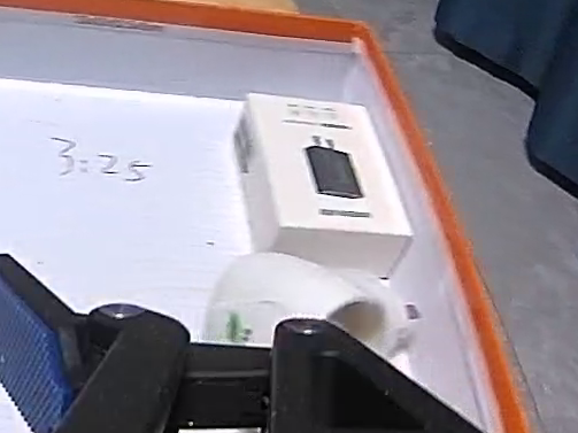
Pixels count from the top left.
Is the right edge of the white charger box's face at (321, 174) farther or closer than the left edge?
farther
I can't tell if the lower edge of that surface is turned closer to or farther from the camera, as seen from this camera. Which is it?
closer to the camera
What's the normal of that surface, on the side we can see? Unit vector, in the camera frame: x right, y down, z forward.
(0.32, -0.67, -0.66)
